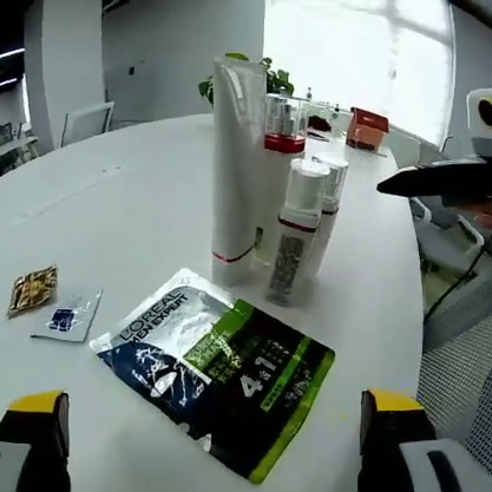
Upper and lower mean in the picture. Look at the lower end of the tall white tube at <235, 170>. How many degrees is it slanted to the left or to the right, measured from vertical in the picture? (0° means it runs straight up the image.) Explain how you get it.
Ends: lower <229, 285>; upper <238, 58>
Result: 2° to the left.

